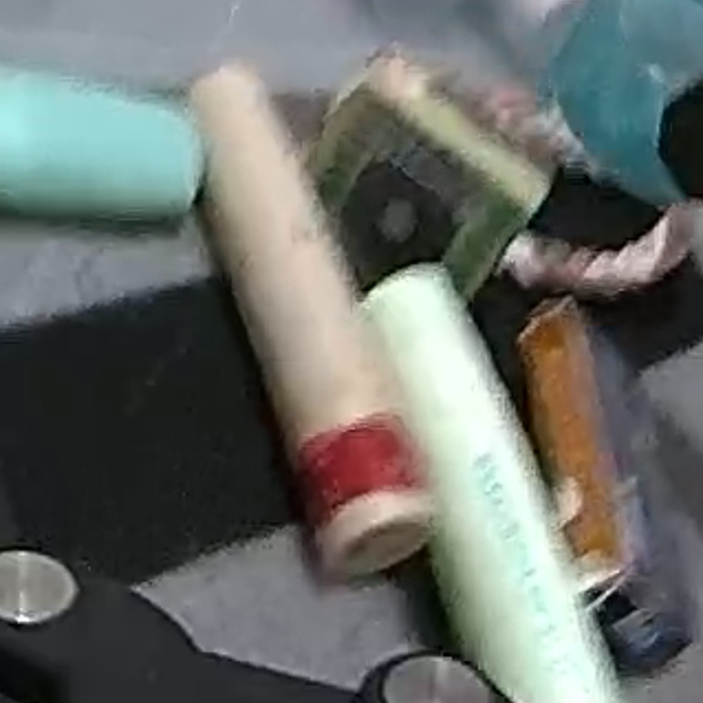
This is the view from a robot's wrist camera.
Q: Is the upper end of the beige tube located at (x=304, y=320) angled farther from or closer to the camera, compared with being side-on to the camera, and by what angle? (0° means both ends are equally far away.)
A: 35° farther.
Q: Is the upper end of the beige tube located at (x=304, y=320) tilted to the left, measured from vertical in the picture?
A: Yes.
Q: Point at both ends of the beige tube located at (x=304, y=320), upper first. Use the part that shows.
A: (x=205, y=75) and (x=391, y=567)
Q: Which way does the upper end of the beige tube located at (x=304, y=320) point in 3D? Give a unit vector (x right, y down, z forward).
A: (-0.33, -0.78, 0.53)
